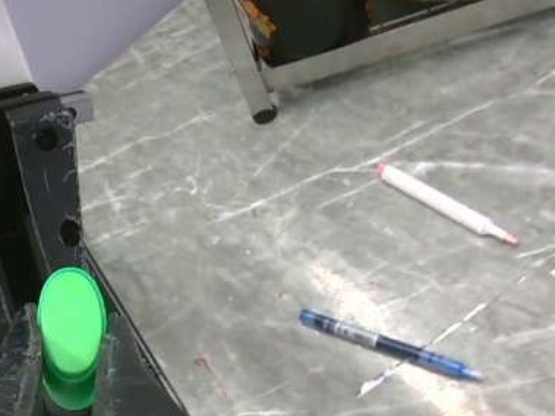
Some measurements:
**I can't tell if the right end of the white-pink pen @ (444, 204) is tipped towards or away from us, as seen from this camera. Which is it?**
towards

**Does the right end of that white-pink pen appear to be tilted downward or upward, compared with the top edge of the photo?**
down

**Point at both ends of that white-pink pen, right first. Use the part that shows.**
(517, 243) and (377, 169)

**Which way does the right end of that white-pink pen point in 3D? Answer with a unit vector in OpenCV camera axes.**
x=0.68, y=0.49, z=-0.54

